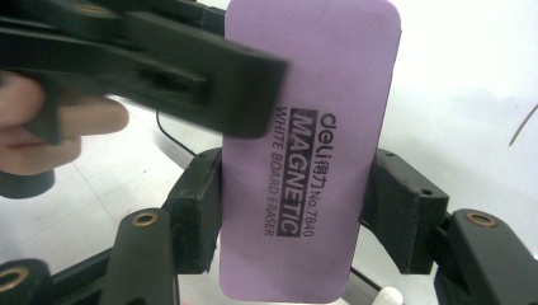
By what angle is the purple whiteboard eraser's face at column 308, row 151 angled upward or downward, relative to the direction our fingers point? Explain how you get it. Normal (right, down, forward): x=0.04, y=0.33, z=-0.94
Fingers: x=-0.01, y=-0.31, z=0.95
Result: downward by 1°
